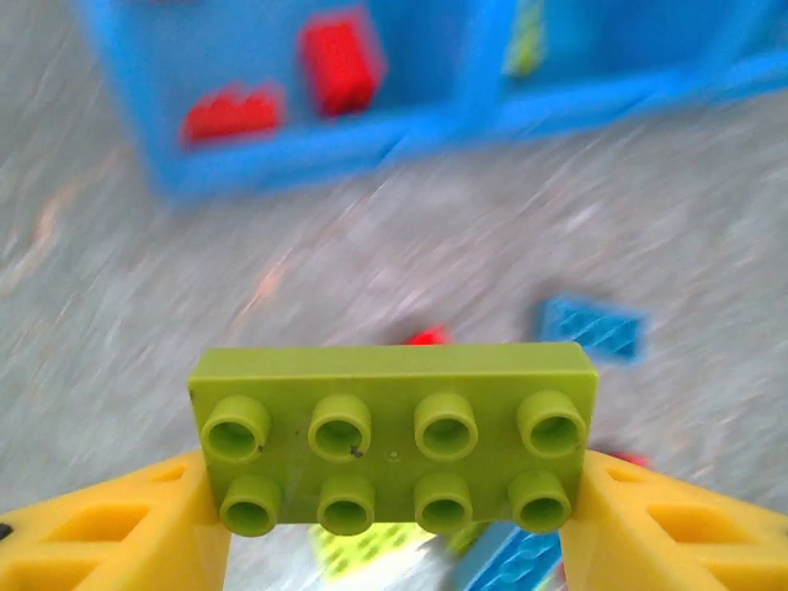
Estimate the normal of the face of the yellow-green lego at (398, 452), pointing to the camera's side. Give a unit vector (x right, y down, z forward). [-0.01, 0.33, -0.94]
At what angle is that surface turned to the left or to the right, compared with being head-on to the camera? 0°.
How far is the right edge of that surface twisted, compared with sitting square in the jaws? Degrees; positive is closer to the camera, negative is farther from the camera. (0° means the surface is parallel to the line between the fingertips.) 0
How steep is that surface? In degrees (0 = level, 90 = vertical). 28°.
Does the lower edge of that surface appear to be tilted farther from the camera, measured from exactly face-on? Yes.
